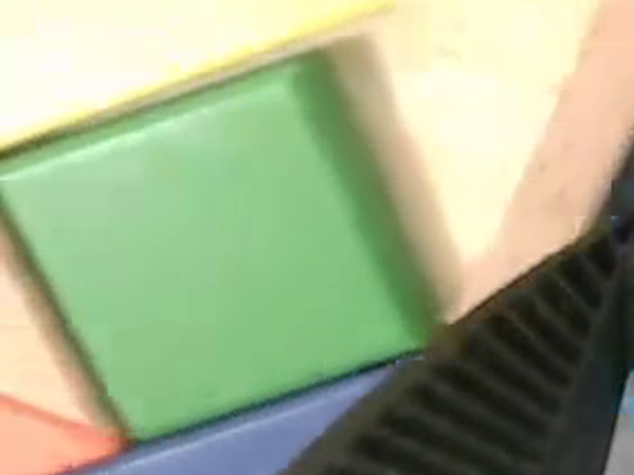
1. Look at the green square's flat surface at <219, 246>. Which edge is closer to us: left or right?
Right
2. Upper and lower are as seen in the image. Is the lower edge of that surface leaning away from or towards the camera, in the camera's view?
Away
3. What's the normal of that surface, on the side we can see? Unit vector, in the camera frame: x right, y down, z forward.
(-0.27, 0.42, -0.86)
